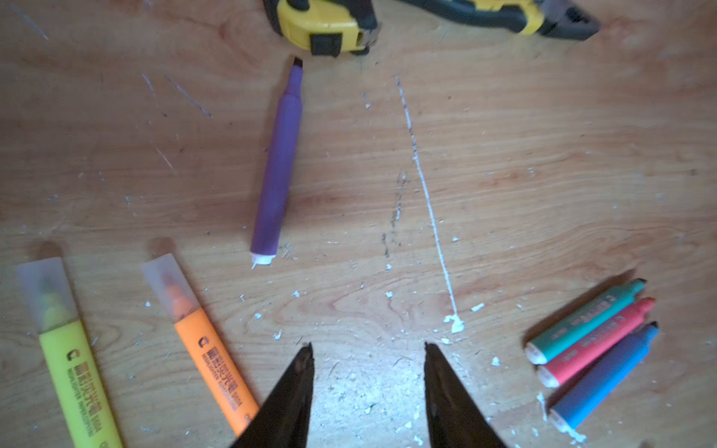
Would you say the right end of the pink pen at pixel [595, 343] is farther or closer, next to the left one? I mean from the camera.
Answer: farther
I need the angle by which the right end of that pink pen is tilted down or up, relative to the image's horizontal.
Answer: up by 36°
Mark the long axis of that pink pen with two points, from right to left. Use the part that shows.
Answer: [655, 299] and [542, 382]
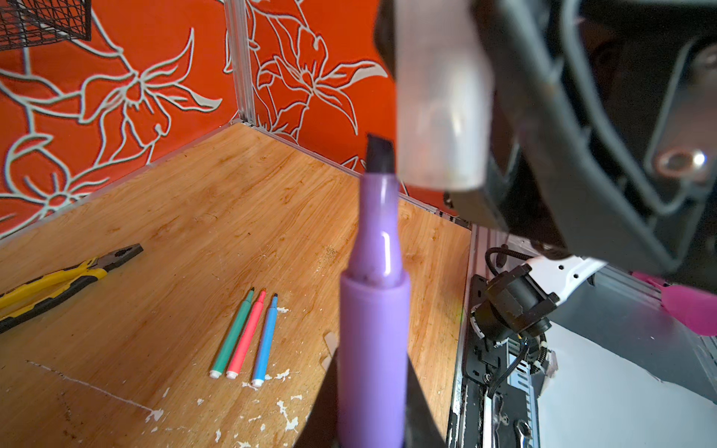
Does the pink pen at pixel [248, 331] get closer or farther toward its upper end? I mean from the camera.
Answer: farther
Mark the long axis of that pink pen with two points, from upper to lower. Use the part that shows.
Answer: [264, 290] and [230, 379]
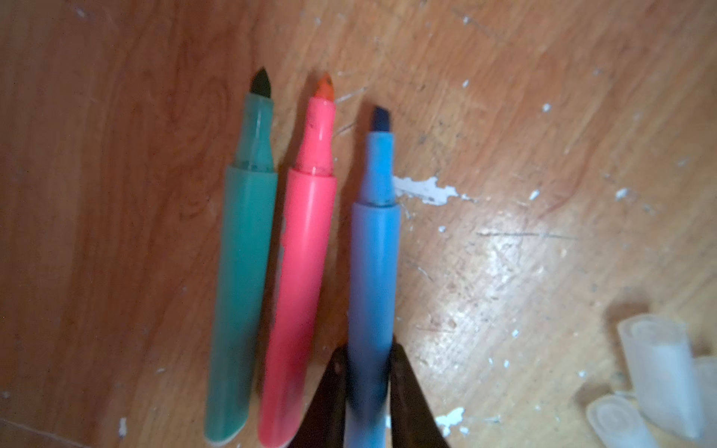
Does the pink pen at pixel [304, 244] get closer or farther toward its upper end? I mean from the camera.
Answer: closer
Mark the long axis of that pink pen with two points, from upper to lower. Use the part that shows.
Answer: [327, 75] and [277, 447]
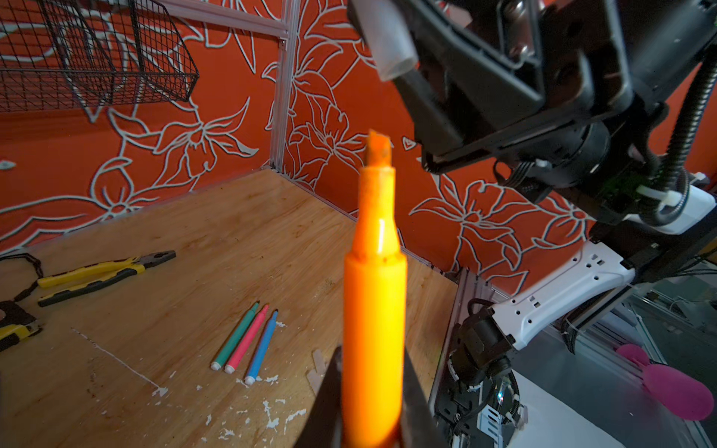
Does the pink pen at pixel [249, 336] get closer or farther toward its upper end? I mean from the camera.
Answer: farther
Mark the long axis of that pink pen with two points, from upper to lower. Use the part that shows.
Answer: [268, 304] and [227, 373]
